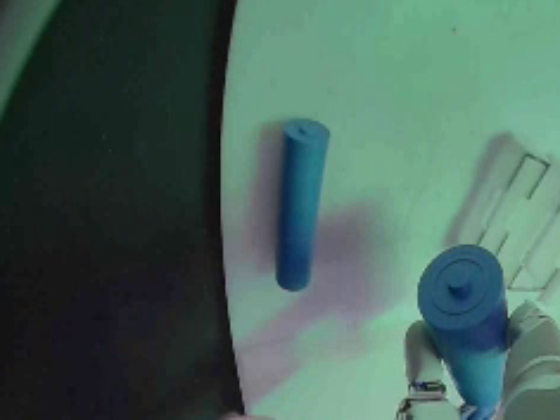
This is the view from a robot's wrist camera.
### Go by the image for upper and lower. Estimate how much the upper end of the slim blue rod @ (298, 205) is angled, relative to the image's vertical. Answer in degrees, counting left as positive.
-6

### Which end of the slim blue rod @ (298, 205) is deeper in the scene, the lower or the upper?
The lower end.

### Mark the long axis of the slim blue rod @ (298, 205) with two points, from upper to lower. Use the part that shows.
(310, 119) and (292, 290)

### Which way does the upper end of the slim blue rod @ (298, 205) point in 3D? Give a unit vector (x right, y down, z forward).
[0.04, -0.84, -0.54]

